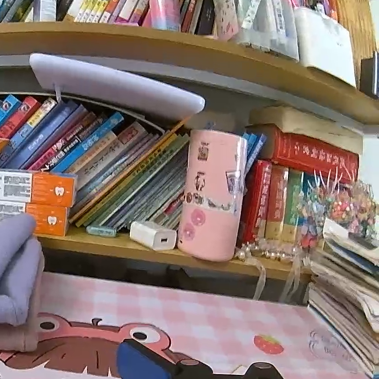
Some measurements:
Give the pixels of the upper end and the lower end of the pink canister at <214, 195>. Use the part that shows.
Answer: <221, 131> and <203, 259>
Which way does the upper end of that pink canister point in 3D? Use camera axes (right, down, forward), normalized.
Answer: x=0.15, y=-0.99, z=-0.05
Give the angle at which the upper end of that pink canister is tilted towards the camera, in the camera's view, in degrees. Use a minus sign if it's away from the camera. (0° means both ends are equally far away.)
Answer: 3
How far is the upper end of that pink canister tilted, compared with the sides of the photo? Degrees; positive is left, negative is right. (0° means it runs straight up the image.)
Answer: -8
